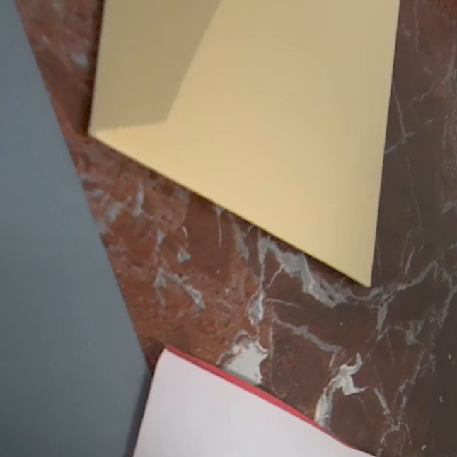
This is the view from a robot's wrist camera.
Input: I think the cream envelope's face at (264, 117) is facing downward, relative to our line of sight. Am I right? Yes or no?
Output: no
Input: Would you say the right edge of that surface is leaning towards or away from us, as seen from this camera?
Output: away from us
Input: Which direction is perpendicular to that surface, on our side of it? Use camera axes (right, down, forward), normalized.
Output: x=0.70, y=-0.22, z=-0.68
